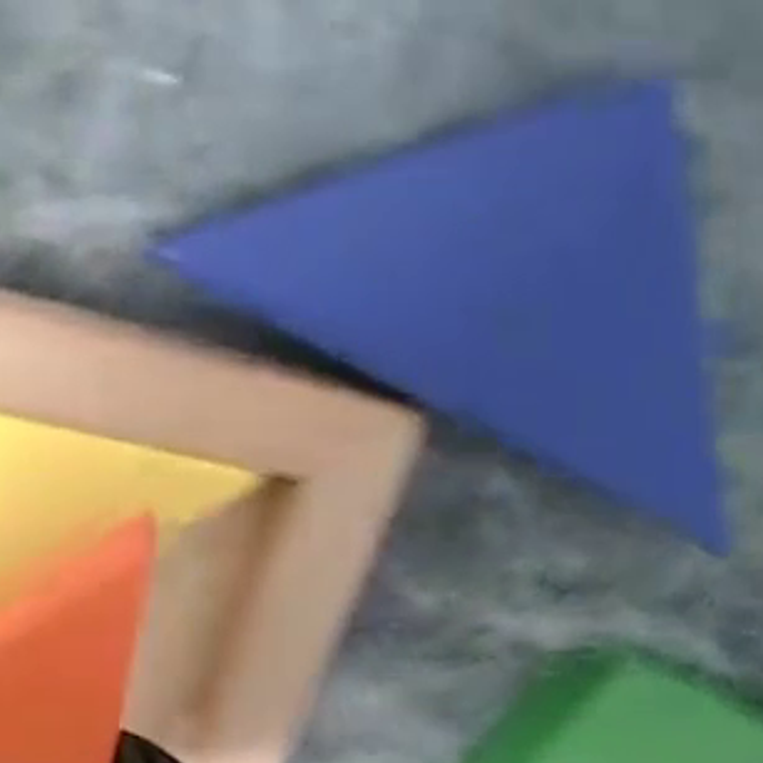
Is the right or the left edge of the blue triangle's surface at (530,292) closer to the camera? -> Left.
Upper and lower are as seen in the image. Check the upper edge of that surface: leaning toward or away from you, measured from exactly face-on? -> Toward.
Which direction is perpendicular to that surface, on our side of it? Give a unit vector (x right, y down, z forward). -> (0.29, 0.24, -0.92)
